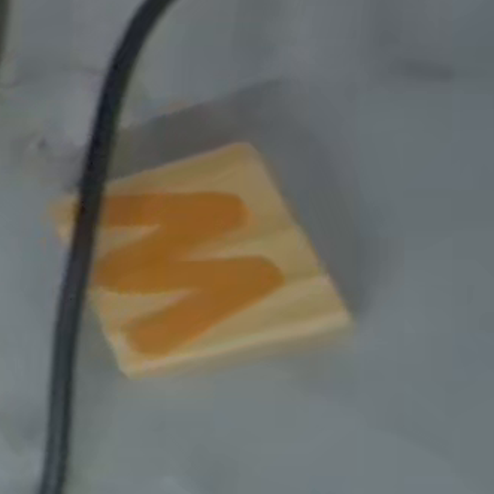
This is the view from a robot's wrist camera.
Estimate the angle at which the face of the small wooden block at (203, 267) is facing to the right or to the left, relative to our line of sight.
3 degrees to the left
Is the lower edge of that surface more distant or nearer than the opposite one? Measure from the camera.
Nearer
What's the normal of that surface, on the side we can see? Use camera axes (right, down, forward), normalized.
x=-0.03, y=-0.18, z=-0.98
